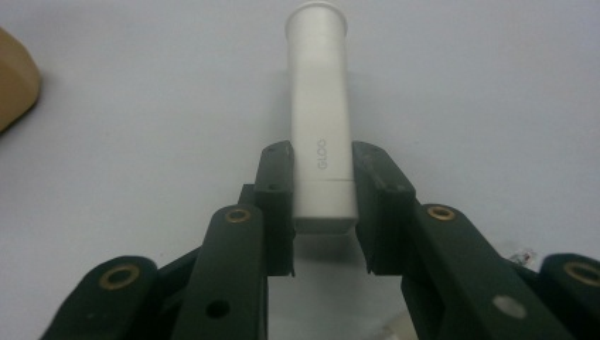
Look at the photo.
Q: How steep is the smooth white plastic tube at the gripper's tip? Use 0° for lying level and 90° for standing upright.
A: 6 degrees.
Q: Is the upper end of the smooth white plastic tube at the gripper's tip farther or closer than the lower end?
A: Farther.
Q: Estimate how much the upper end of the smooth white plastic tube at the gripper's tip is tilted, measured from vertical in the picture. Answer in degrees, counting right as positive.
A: -4
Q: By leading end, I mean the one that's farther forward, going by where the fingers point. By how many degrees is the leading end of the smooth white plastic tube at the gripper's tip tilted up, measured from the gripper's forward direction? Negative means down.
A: 50
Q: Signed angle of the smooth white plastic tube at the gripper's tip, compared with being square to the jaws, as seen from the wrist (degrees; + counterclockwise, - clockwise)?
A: 2
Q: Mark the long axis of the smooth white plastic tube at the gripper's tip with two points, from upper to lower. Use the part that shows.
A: (314, 1) and (330, 233)
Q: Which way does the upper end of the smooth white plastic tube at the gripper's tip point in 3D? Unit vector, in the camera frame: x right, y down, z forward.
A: [-0.03, -0.92, 0.39]
